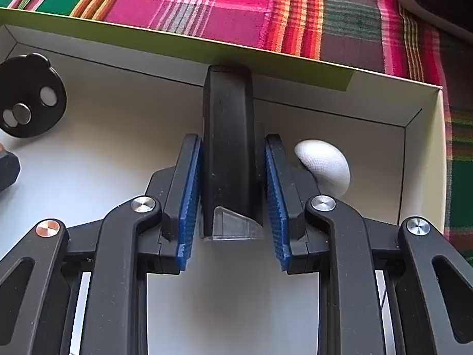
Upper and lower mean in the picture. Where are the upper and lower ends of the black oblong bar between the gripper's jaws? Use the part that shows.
[229, 64] and [232, 237]
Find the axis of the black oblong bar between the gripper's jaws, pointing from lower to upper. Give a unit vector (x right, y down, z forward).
(-0.02, -0.97, 0.25)
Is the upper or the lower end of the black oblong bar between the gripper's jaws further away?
The upper end
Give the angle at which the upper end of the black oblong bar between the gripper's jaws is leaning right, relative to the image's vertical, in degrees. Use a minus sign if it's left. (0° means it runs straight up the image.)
-1
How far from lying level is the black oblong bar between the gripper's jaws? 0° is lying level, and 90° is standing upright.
1°
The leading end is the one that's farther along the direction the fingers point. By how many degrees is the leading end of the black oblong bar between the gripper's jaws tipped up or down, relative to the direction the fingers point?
40° up
